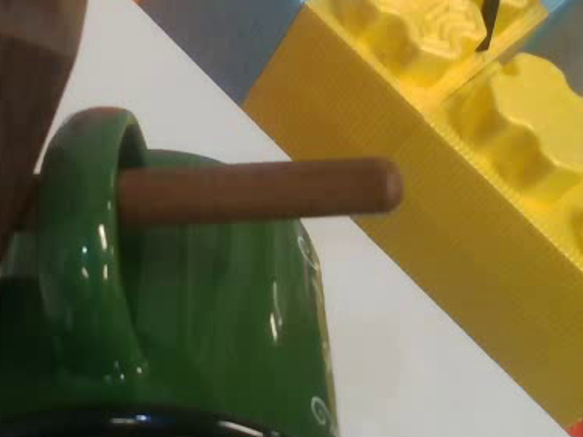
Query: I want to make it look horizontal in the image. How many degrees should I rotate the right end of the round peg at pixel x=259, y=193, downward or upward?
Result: turn it 4° down
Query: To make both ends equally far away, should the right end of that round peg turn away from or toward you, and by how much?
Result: turn it 3° away from me
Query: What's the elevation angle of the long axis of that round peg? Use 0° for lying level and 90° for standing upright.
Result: 30°
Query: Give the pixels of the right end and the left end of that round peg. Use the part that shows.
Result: x=402, y=184 and x=119, y=201
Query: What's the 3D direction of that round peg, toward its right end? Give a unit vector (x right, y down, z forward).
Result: x=1.00, y=-0.05, z=-0.02
